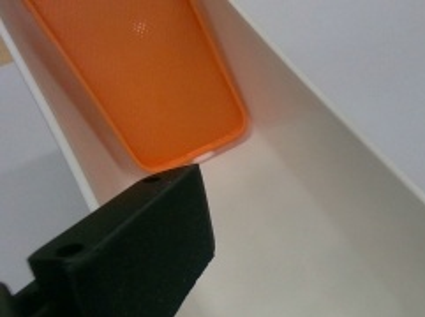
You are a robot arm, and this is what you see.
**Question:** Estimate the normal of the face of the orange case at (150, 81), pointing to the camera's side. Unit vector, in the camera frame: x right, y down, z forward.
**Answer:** x=0.18, y=0.22, z=-0.96

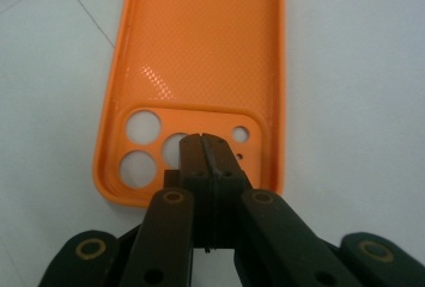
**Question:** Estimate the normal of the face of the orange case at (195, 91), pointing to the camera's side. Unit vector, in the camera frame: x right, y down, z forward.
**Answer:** x=0.06, y=-0.22, z=-0.97

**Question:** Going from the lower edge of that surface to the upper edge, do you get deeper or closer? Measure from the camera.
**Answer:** Deeper.

